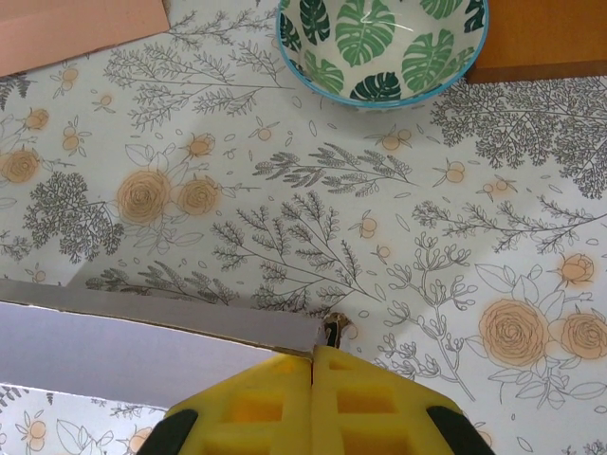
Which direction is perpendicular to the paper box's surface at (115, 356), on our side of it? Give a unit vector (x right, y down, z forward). (-0.14, 0.16, -0.98)
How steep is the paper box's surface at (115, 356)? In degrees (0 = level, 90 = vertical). 22 degrees
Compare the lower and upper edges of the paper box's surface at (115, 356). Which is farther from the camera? lower
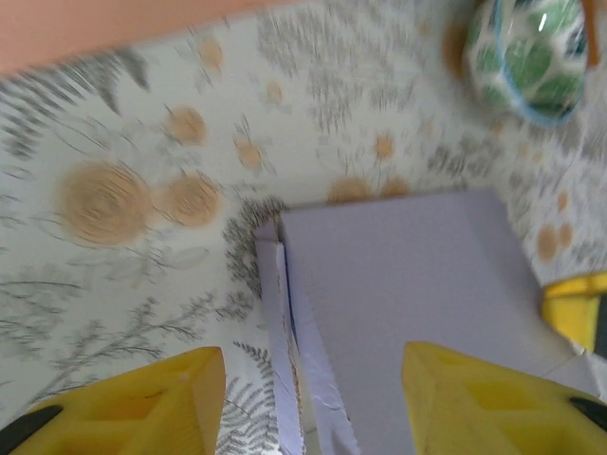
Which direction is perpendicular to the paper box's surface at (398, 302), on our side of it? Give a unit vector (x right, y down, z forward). (0.42, -0.42, -0.80)
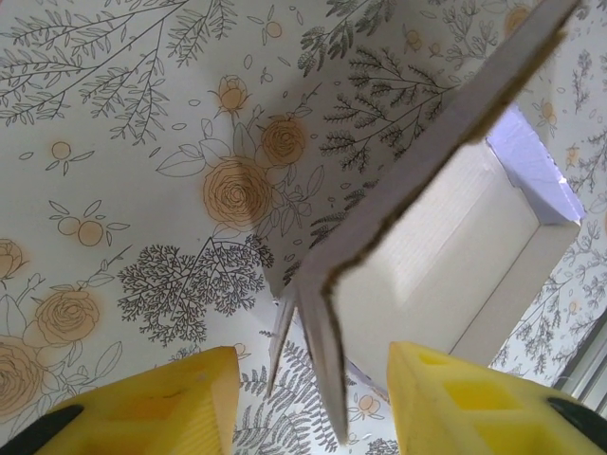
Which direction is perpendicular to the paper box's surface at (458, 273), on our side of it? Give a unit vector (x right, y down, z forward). (0.36, 0.05, -0.93)
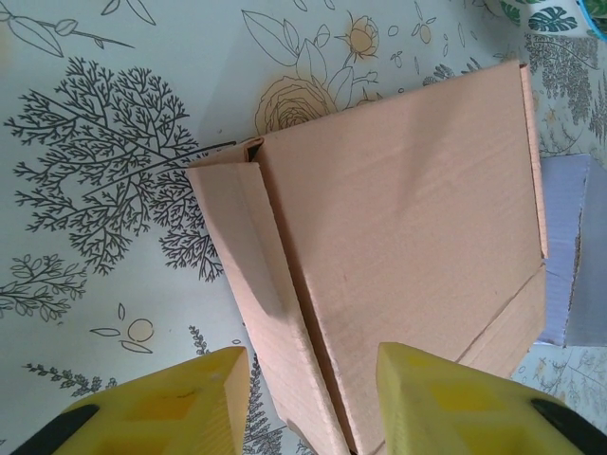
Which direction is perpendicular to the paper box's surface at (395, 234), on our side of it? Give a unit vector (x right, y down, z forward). (0.59, 0.06, -0.80)
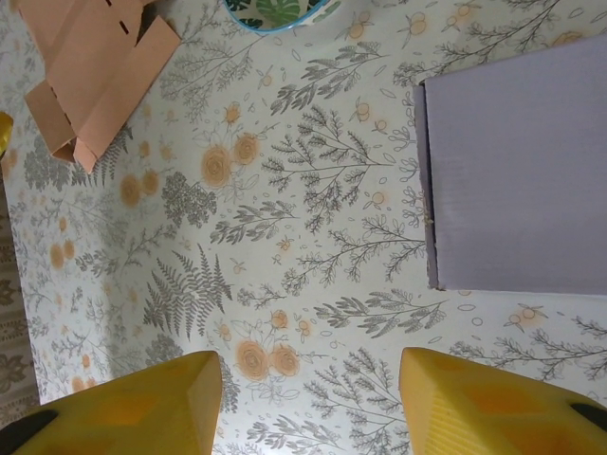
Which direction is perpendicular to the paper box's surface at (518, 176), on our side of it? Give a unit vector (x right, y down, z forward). (-0.53, 0.07, -0.85)
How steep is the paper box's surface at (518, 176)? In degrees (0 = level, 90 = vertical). 0 degrees
